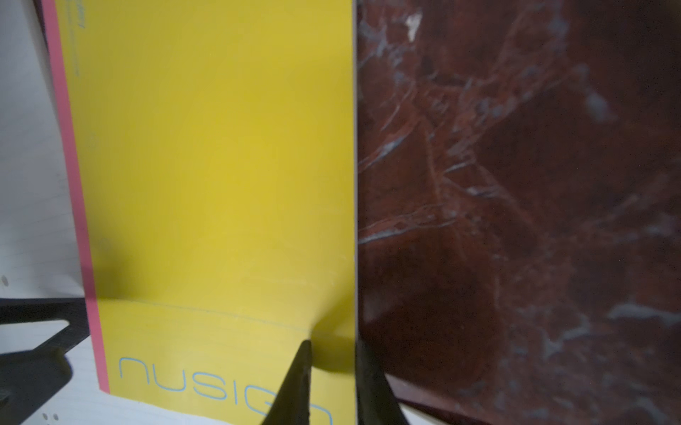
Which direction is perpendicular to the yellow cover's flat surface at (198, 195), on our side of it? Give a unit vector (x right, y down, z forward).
x=-0.22, y=0.17, z=-0.96
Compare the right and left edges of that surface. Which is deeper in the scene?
the left edge
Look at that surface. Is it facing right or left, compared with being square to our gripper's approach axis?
left
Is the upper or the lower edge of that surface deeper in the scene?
the lower edge
